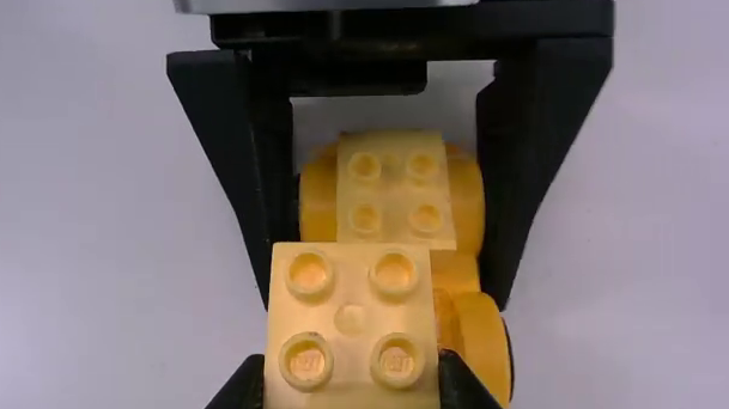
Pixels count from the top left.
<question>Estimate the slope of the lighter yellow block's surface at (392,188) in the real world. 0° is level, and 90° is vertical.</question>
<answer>7°</answer>
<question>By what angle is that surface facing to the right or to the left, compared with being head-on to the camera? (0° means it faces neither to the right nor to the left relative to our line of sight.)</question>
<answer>Right by 5°</answer>
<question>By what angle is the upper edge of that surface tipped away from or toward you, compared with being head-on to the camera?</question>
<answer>Away by 22°</answer>
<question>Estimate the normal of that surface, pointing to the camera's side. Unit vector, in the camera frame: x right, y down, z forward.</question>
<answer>(0.03, -0.34, -0.94)</answer>
